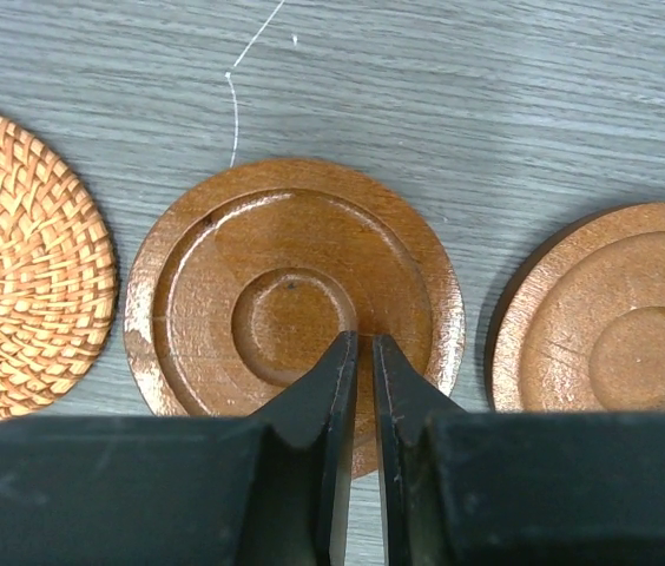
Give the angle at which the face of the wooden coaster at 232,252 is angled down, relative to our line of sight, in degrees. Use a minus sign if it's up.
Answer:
6
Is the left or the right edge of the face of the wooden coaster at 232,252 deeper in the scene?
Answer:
the left edge
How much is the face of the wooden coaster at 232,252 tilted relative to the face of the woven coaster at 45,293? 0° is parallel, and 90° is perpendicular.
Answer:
0°
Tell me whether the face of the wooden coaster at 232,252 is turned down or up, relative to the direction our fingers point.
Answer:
up
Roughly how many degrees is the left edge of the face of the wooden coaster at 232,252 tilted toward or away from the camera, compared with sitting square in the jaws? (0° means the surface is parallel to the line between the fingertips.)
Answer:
toward the camera by 1°
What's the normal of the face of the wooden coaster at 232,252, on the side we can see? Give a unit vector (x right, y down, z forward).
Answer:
[-0.07, 0.16, -0.98]
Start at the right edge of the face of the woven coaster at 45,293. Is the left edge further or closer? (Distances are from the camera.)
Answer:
further
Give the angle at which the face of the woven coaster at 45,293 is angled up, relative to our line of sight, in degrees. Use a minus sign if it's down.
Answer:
-12
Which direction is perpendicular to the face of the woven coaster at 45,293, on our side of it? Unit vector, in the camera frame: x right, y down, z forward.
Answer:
[-0.08, 0.15, -0.99]
